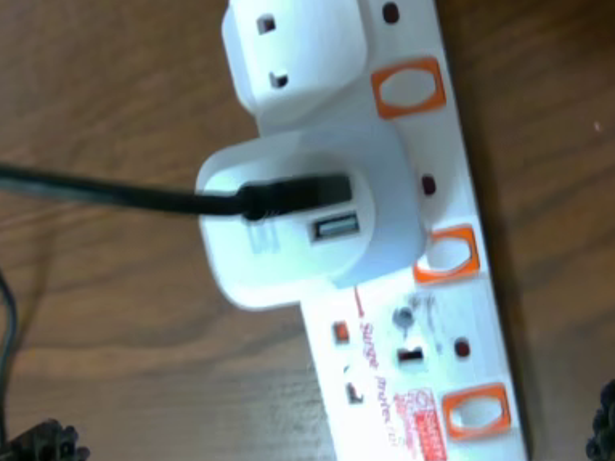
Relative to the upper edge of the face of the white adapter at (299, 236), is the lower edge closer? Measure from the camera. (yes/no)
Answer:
No.
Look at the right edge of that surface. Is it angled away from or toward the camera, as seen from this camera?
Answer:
Toward the camera.
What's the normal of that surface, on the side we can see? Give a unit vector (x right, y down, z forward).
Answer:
x=-0.33, y=0.17, z=-0.93
